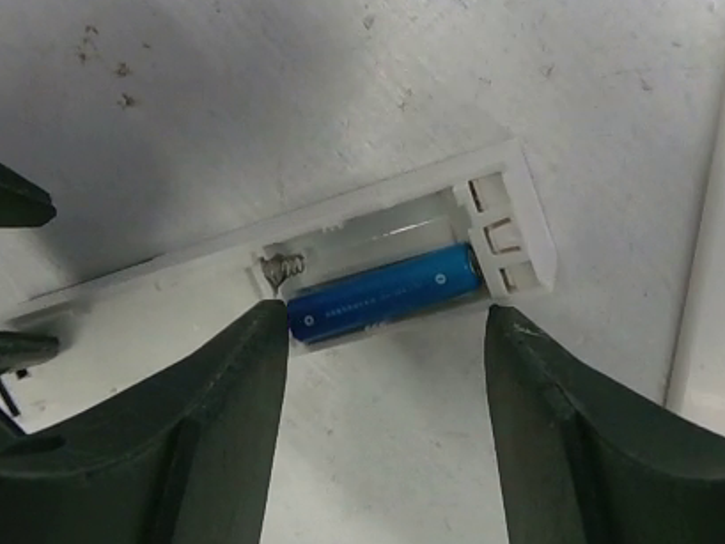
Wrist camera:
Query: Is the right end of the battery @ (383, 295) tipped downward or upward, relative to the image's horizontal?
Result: up
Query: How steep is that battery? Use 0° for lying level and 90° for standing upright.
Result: 12 deg
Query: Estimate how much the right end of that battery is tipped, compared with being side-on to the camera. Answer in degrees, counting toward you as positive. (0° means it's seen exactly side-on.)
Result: 11
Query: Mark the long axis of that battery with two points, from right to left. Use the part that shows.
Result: (476, 264) and (289, 325)
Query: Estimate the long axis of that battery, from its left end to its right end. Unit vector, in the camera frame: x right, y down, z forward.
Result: x=0.93, y=-0.31, z=-0.20
